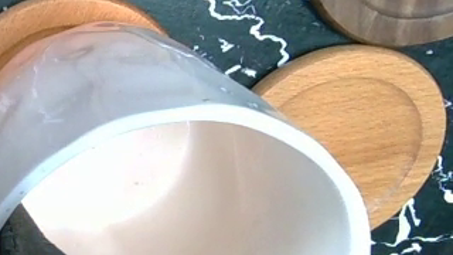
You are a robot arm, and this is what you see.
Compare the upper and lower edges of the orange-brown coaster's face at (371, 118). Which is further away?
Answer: Lower.
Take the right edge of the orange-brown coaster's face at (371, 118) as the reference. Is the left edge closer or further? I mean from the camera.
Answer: Closer.
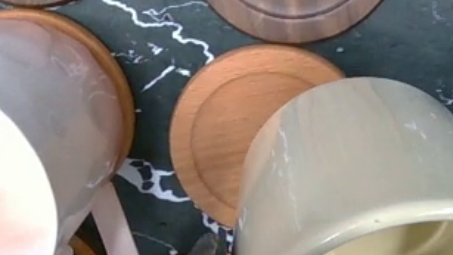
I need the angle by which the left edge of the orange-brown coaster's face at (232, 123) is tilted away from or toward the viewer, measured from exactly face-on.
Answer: Away by 7°.
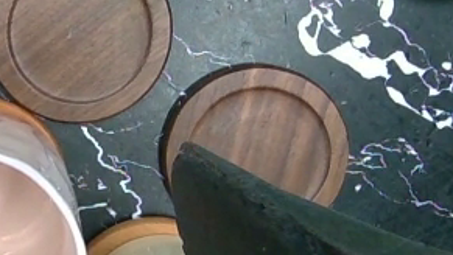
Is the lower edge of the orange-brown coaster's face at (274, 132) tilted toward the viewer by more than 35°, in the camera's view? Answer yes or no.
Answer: No.
